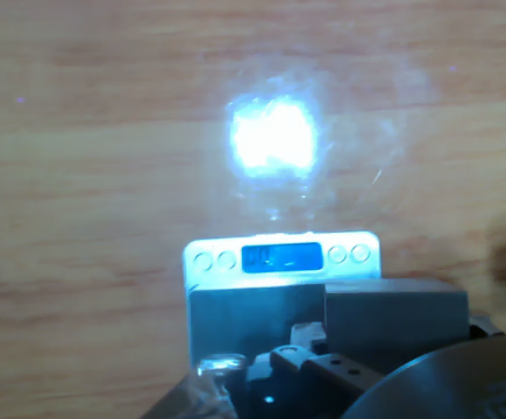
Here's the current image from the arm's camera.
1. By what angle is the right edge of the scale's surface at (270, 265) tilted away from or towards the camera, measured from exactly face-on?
towards by 3 degrees
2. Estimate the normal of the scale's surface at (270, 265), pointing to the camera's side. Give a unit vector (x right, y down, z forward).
x=-0.08, y=-0.11, z=-0.99
